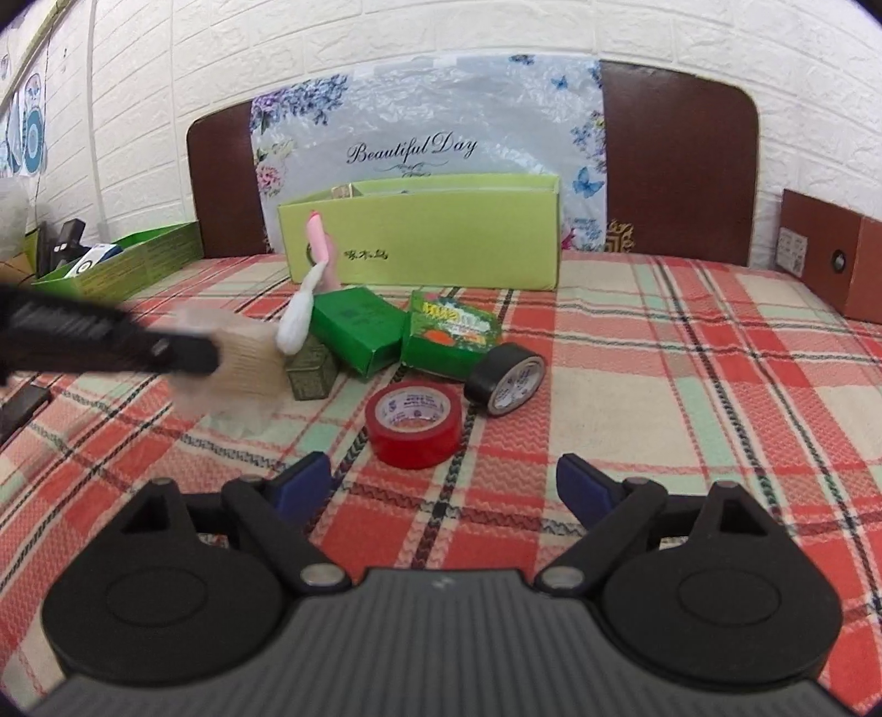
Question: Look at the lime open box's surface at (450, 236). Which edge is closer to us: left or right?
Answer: the right edge

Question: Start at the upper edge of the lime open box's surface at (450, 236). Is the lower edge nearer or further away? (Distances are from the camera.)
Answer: further away

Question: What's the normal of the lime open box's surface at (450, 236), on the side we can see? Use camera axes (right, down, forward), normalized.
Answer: x=-0.28, y=0.55, z=-0.79

